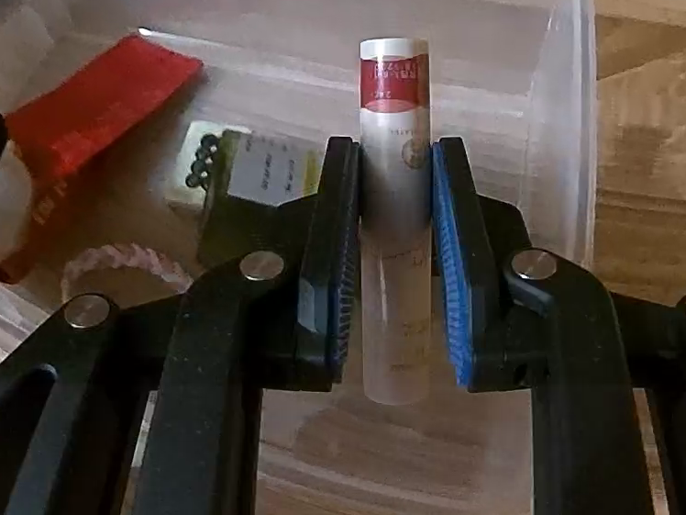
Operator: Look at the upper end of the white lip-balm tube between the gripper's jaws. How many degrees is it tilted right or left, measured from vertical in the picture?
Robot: Left by 1°.
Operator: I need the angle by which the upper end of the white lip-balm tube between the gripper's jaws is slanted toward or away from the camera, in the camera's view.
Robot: Toward the camera by 14°.
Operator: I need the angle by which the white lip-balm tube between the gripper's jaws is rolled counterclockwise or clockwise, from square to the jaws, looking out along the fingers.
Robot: Counterclockwise by 1°.
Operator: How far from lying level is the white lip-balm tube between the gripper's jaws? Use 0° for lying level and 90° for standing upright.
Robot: 38°.
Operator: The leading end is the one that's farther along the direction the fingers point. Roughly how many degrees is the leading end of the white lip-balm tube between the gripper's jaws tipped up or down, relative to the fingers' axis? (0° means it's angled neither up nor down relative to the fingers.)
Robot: Up by 67°.
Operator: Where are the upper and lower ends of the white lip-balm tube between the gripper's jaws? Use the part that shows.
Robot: column 392, row 38 and column 400, row 404
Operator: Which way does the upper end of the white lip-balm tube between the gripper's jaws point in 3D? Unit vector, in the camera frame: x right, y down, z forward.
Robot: (-0.03, -0.96, -0.27)
